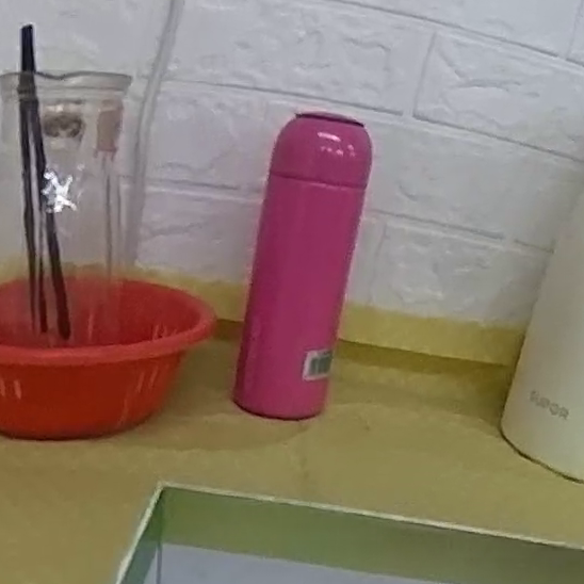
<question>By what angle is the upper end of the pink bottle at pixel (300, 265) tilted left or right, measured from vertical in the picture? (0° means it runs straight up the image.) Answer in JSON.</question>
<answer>{"direction": "right", "degrees": 11}</answer>
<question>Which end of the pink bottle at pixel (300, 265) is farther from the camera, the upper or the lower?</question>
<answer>Lower</answer>
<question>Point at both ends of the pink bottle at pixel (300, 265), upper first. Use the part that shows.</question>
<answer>(332, 115) and (273, 417)</answer>
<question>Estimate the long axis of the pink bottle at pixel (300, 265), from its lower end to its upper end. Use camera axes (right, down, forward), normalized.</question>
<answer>x=0.16, y=-0.97, z=-0.19</answer>
